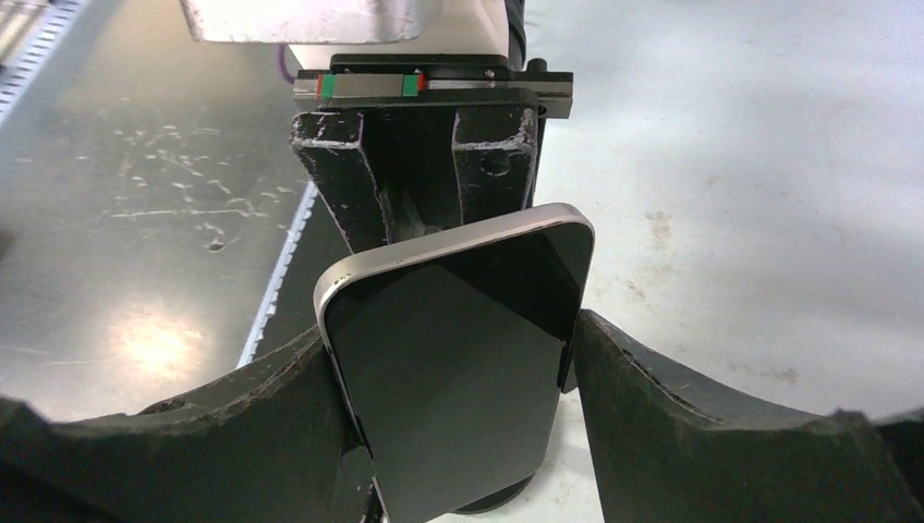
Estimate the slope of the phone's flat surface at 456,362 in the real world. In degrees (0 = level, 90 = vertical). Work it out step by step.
Normal (right, down, forward): [0.27, 0.58, -0.76]
Up: [-0.05, -0.38, -0.93]
Result: 62 degrees.
